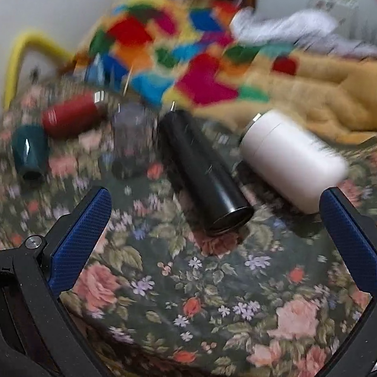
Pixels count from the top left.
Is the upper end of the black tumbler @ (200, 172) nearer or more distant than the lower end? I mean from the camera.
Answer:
More distant.
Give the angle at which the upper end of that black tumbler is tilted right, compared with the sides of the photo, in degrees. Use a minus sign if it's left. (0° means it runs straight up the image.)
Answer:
-31
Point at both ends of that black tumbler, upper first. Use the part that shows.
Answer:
(166, 112) and (235, 230)
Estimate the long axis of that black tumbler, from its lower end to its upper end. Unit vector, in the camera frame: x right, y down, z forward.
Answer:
(-0.38, -0.75, 0.54)
